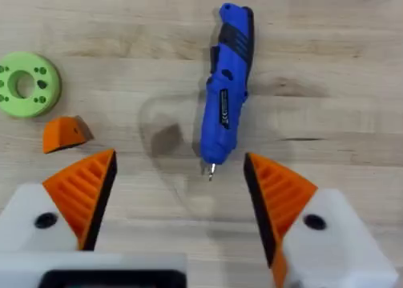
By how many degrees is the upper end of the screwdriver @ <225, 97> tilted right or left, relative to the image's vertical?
right by 11°
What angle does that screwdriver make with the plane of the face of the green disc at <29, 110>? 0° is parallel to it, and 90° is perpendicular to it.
2°
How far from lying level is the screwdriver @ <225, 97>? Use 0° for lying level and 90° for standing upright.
3°
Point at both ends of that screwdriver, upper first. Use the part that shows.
<243, 4> and <208, 180>
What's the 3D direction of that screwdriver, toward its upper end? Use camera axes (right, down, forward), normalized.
[0.19, -0.98, -0.02]
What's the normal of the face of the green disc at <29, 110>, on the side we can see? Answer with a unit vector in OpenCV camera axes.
[0.06, 0.08, -0.99]
